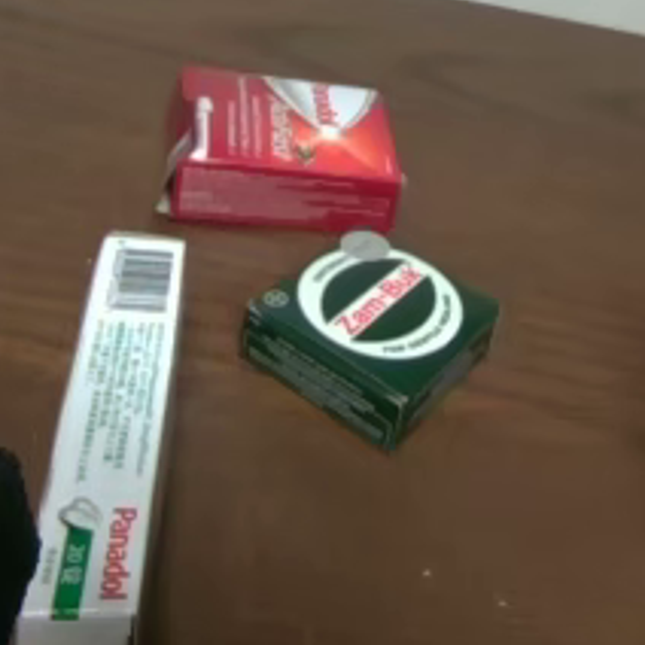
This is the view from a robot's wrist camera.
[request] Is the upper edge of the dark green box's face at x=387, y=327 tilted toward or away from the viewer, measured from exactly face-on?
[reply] away
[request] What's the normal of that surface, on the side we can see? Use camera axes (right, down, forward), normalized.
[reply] x=0.13, y=-0.68, z=-0.72
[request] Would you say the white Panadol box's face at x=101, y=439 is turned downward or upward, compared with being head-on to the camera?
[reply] up
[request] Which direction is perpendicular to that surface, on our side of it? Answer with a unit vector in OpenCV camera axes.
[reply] x=0.10, y=-0.73, z=-0.67
